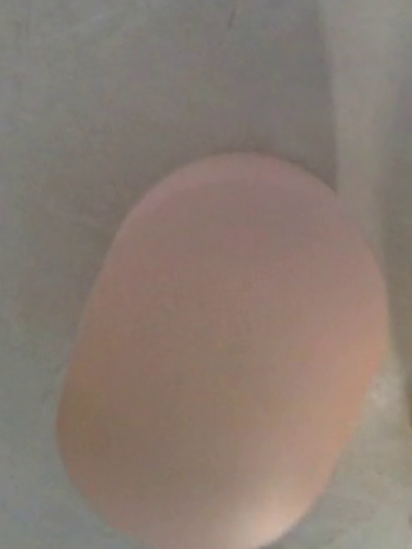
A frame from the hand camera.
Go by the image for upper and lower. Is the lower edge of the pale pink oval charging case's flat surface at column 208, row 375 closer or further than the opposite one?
Further.
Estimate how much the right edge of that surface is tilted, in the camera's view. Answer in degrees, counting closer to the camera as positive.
2
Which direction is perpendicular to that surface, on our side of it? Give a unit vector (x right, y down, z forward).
[-0.03, 0.40, -0.92]
